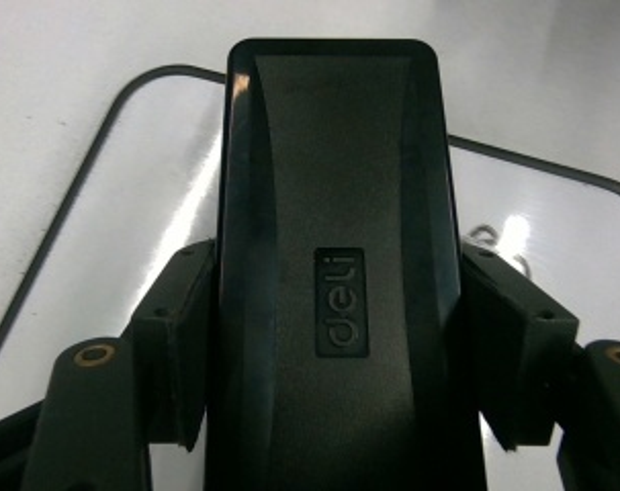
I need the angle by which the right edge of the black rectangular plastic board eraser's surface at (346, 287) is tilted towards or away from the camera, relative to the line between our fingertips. away from the camera by 1°
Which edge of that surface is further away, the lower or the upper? the upper edge
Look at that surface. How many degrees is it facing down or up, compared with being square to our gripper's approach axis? up by 34°
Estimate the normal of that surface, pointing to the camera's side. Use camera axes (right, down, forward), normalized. (0.05, -0.29, -0.96)
